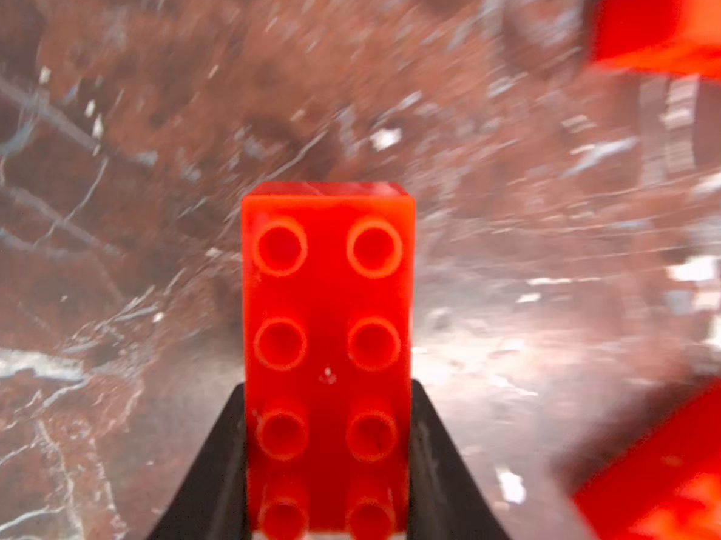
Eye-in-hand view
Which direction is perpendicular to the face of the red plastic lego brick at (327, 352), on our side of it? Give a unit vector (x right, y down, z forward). x=0.06, y=0.30, z=-0.95
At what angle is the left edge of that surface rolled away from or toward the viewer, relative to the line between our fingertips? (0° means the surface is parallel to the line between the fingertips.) 2 deg away.
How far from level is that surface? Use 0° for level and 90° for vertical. 3 deg.
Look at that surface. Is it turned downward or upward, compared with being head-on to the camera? Down.
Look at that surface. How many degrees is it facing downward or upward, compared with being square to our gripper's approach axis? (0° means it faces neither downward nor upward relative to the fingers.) 22 deg up.
